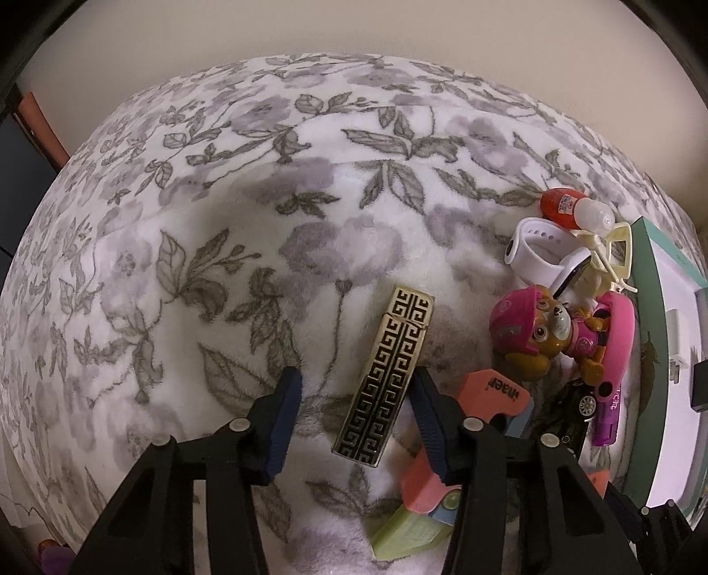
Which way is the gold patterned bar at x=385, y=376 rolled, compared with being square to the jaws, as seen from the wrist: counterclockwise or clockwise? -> clockwise
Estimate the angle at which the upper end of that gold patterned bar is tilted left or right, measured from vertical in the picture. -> 19 deg right
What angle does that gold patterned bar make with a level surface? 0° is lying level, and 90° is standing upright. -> 0 deg
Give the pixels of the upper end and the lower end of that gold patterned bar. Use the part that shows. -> x=413, y=289 and x=353, y=460
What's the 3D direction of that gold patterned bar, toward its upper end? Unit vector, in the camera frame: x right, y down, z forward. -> (0.34, -0.87, 0.35)
